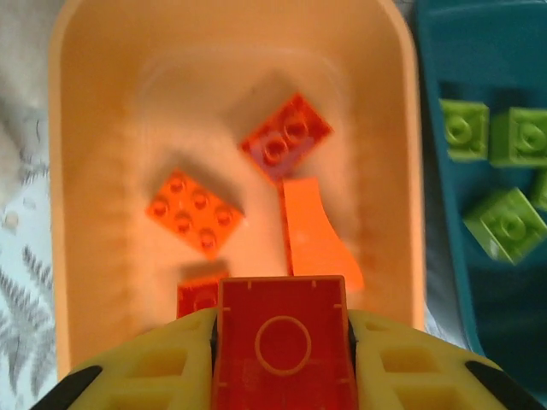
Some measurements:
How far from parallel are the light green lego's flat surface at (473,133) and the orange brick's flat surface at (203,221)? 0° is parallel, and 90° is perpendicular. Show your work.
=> Normal (right, down, forward): (0.03, 0.08, -1.00)
Other normal: (0.08, 0.11, -0.99)
Result: 3°
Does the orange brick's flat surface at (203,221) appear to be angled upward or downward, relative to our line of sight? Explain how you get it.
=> Normal (right, down, forward): (0.08, 0.11, -0.99)
Result: Down
